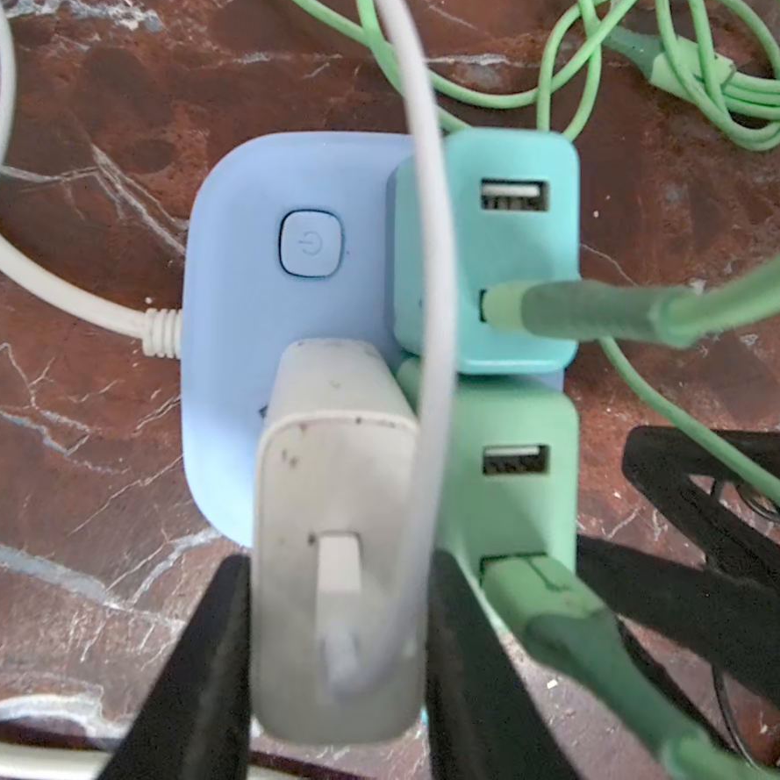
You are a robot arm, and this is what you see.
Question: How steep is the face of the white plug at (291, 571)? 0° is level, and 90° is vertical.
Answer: 9°

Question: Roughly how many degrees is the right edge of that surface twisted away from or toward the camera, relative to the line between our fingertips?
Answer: 6° away from the camera

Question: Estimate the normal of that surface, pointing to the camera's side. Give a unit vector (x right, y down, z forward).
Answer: [0.20, 0.06, -0.98]

